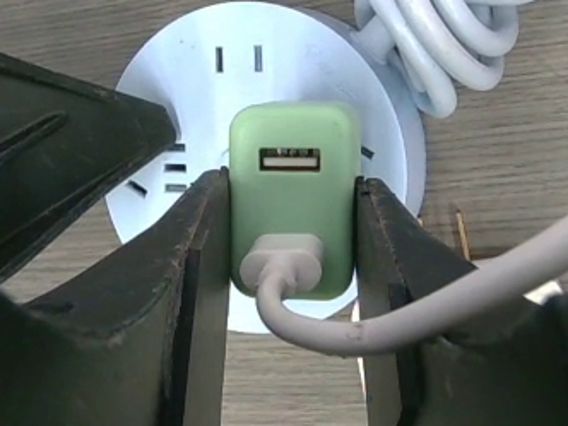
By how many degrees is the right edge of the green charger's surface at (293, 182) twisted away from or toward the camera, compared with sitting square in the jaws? Toward by 4°
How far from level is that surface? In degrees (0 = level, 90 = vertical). 14°
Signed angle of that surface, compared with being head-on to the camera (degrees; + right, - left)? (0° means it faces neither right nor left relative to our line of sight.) -5
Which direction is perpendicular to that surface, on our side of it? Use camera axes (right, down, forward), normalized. x=-0.11, y=0.01, z=-0.99
